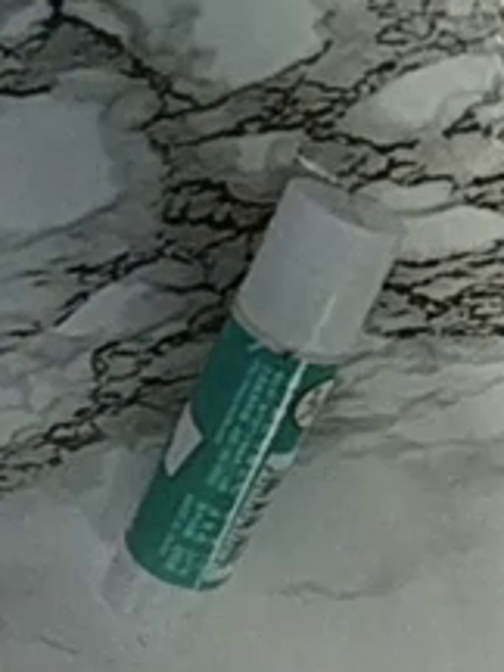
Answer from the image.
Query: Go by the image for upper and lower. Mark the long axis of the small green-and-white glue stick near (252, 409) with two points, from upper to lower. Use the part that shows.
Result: (358, 199) and (140, 616)
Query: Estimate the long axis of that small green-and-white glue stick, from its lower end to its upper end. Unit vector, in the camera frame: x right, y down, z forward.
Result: x=0.41, y=-0.84, z=-0.36
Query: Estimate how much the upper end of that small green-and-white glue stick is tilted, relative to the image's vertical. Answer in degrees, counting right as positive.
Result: 28
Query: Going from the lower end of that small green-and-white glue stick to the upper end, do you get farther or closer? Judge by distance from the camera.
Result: Closer.
